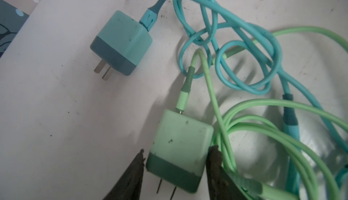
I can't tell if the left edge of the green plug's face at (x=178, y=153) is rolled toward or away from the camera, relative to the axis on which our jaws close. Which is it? away
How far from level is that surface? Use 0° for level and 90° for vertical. 3 degrees
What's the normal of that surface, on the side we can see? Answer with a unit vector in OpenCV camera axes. x=-0.18, y=-0.12, z=-0.98
